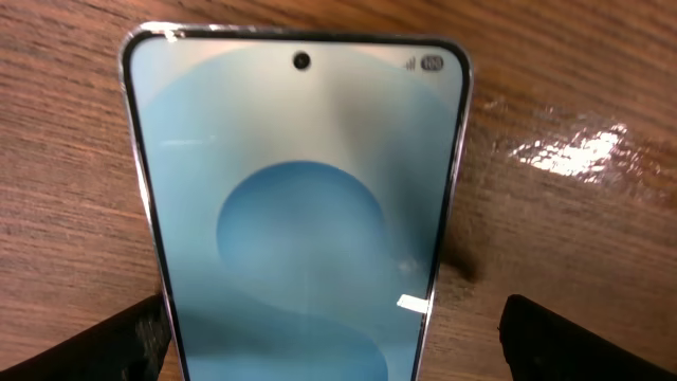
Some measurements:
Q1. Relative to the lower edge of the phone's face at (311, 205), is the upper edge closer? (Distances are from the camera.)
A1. yes

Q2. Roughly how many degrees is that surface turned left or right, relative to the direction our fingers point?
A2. right by 5°

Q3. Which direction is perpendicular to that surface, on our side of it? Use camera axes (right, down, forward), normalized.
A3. x=0.08, y=0.38, z=-0.92

